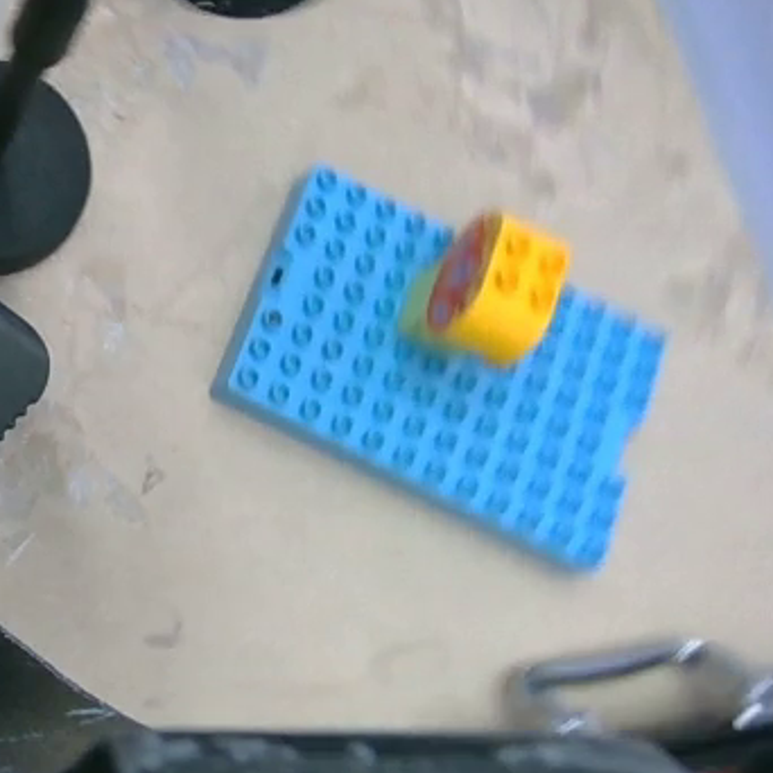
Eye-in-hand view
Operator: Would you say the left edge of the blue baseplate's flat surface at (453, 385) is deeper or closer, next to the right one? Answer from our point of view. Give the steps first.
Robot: Normal (right, down, forward): [0.54, -0.25, -0.80]
Result: closer
